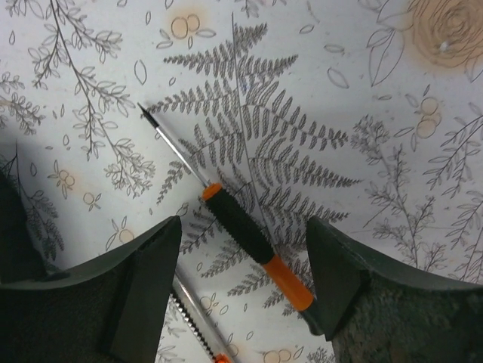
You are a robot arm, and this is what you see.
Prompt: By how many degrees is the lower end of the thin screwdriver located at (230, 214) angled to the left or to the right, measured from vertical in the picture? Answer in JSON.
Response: {"direction": "right", "degrees": 40}

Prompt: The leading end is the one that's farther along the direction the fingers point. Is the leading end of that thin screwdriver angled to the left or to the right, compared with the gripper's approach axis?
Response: left

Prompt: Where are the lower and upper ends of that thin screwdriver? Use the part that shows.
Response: (327, 329) and (138, 103)

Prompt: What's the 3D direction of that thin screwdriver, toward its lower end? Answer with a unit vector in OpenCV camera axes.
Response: [0.64, 0.77, 0.01]

